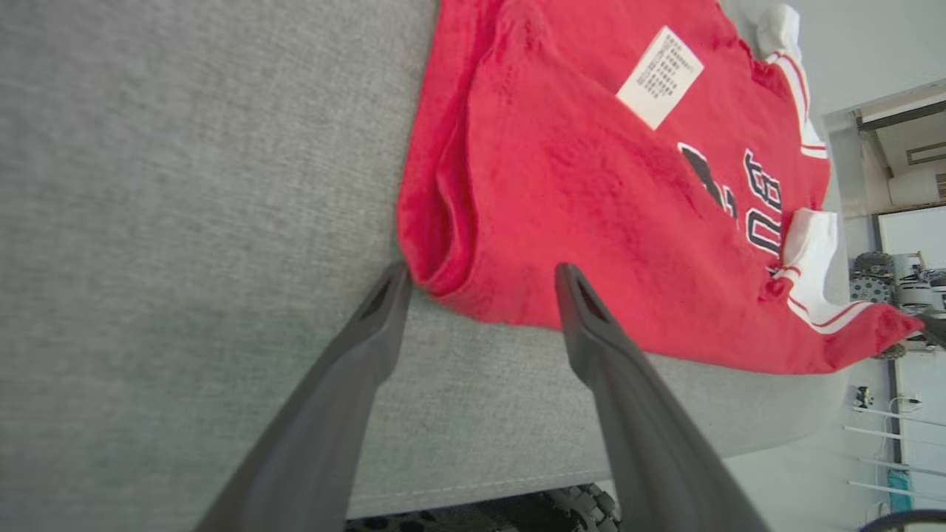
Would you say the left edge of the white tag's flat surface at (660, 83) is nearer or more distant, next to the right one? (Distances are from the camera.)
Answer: nearer
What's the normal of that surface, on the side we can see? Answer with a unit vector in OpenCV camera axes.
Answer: (0.16, 0.64, -0.75)
